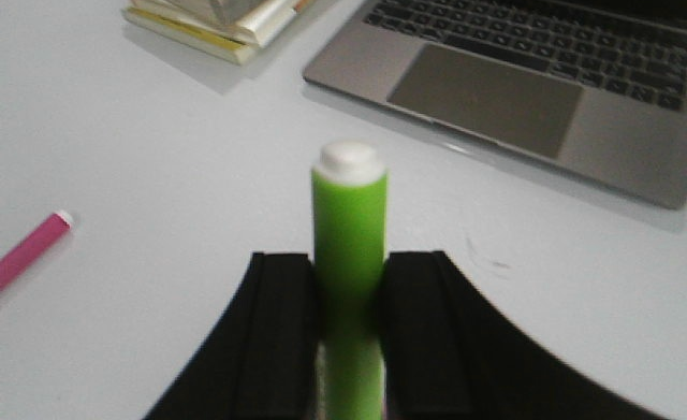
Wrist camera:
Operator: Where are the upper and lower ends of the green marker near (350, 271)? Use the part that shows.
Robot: (350, 141) and (350, 419)
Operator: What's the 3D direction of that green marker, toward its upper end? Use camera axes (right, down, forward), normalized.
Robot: (-0.01, -0.84, -0.54)
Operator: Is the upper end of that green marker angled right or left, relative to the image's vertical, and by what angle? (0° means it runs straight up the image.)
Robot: 0°
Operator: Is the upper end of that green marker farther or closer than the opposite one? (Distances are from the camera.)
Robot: closer
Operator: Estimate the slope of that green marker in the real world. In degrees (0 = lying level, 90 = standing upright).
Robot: 67°
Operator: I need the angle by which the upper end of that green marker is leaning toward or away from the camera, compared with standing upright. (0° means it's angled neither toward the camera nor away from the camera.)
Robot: 22° away from the camera
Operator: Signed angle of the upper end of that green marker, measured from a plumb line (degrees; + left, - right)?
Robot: -8
